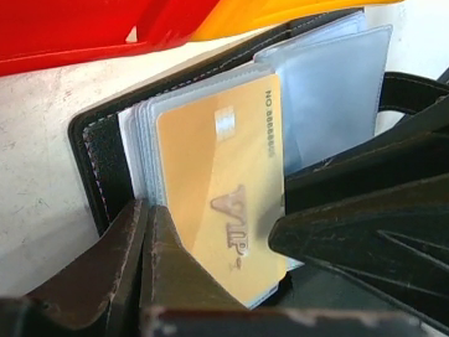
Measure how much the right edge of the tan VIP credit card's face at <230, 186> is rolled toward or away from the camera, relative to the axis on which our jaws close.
away by 38 deg

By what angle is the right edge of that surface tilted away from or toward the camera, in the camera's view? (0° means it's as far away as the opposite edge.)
away by 47 deg

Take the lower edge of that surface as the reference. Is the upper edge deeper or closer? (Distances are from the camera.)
closer

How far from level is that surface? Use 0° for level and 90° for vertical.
5 deg

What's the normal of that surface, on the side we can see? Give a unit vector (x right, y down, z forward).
x=0.70, y=0.22, z=-0.68

